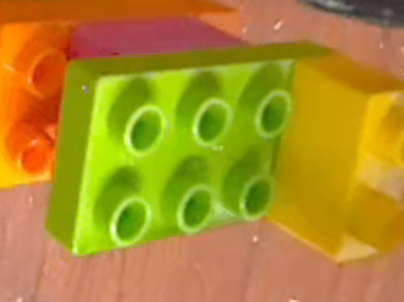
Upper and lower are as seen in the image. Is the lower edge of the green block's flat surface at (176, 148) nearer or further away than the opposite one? Further away.
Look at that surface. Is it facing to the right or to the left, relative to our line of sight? To the right.
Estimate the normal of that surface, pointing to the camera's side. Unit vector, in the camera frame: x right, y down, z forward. x=0.60, y=0.32, z=-0.73
